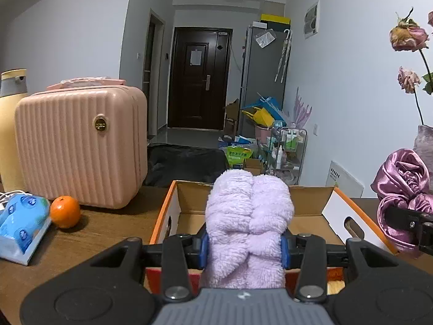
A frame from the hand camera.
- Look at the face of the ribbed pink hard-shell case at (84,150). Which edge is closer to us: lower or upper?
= upper
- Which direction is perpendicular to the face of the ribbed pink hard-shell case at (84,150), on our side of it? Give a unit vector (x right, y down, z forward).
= x=0.00, y=0.33, z=-0.94
